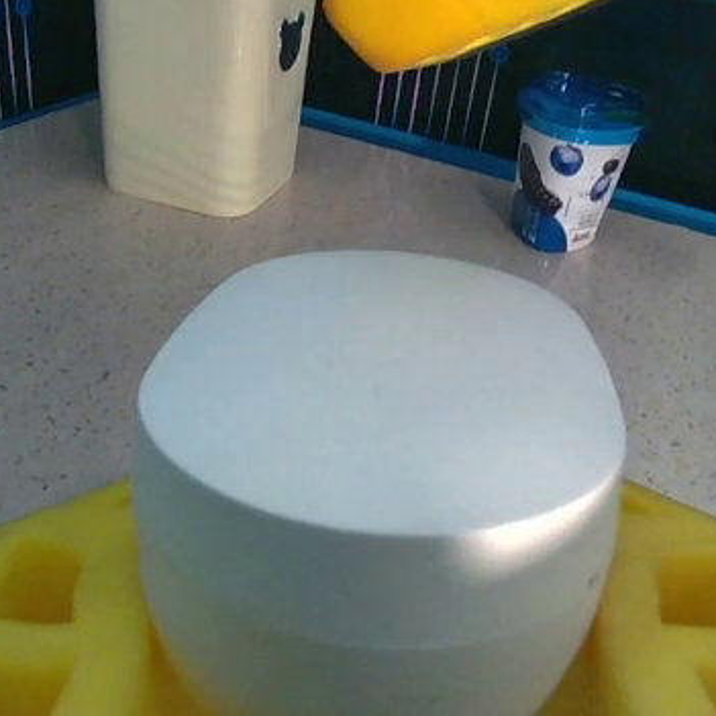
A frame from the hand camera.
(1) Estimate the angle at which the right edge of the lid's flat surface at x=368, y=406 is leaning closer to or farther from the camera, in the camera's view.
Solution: 5° farther
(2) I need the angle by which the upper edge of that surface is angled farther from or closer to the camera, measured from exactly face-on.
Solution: 55° farther
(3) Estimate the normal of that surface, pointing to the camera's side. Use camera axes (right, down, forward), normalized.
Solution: (0.05, -0.85, -0.53)
